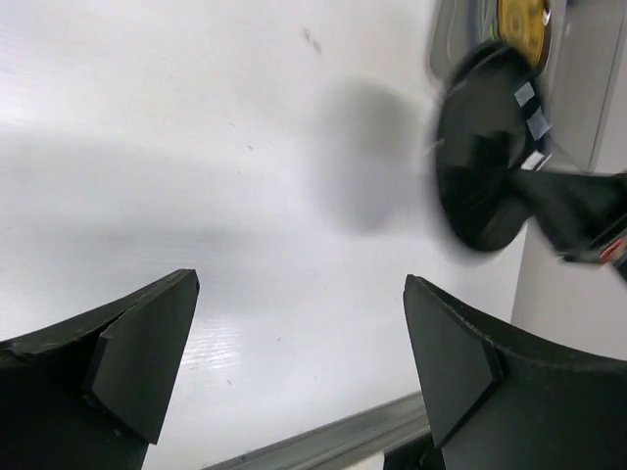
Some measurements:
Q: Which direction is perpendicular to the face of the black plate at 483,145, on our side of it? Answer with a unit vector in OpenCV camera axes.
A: (0.45, 0.18, -0.87)
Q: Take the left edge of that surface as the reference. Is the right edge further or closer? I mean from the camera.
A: Further.
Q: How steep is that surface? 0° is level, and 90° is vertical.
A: 13°.
